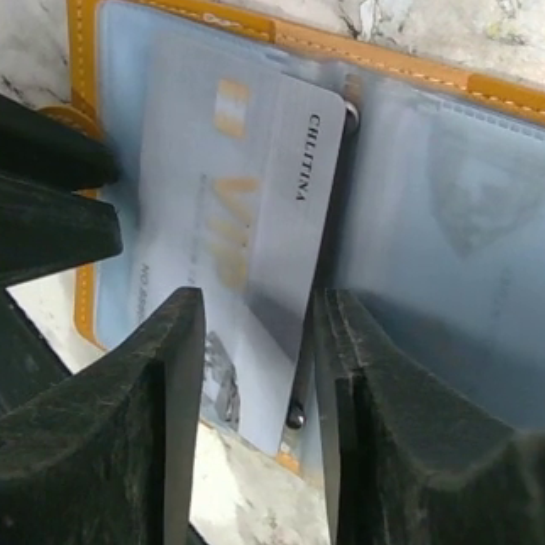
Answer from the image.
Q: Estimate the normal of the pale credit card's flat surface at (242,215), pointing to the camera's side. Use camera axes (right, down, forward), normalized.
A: [-0.65, 0.27, -0.71]
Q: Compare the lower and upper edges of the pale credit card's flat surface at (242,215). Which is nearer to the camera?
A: Upper
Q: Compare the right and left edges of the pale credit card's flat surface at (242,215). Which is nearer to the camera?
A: Right
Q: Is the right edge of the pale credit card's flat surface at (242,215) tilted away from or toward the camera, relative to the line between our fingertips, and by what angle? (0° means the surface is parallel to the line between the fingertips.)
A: Toward by 39 degrees
